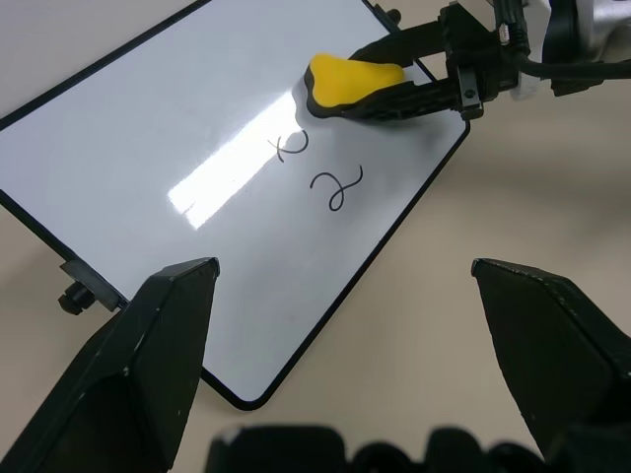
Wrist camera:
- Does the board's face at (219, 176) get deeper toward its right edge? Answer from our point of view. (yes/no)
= yes
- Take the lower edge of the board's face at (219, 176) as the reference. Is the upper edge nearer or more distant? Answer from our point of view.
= more distant
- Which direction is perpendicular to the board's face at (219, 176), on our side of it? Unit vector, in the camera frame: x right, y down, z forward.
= [0.39, -0.20, -0.90]
